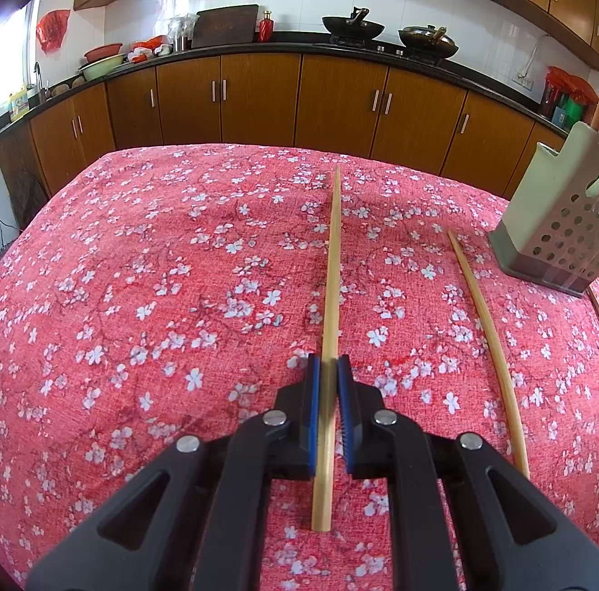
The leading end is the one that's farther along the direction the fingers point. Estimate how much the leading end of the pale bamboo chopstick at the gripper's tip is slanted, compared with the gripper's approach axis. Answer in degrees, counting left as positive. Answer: -4
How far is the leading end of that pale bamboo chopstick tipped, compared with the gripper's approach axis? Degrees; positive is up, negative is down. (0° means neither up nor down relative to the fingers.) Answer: 37
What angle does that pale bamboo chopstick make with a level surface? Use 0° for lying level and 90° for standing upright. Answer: 1 deg
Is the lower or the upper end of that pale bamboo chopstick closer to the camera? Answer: Lower
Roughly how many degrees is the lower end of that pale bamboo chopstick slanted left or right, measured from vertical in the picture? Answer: Left by 3 deg
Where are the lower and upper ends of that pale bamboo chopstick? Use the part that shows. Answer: (320, 531) and (337, 166)
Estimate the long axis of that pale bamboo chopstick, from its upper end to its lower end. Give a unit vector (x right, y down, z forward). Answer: x=-0.10, y=0.78, z=-0.61
